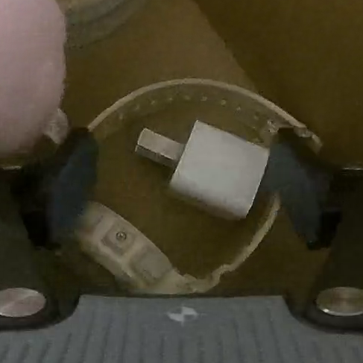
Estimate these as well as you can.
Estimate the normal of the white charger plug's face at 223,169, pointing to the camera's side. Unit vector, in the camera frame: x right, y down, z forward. x=0.12, y=-0.13, z=-0.98
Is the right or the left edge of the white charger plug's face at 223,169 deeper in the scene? the right edge
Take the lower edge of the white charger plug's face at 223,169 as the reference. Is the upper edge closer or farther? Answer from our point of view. farther
